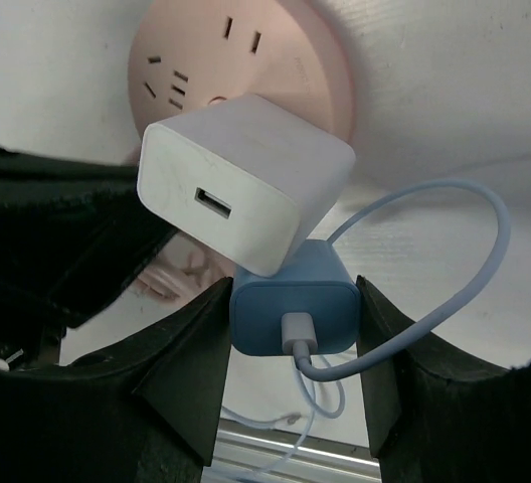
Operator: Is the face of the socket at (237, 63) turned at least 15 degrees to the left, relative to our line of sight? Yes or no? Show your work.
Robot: Normal (right, down, forward): x=-0.48, y=0.46, z=-0.75
Result: yes
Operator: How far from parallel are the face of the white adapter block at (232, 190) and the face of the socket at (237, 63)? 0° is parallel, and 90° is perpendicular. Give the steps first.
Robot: Normal (right, down, forward): x=-0.45, y=0.43, z=-0.78
Other normal: x=-0.48, y=0.46, z=-0.75
Result: 3 degrees
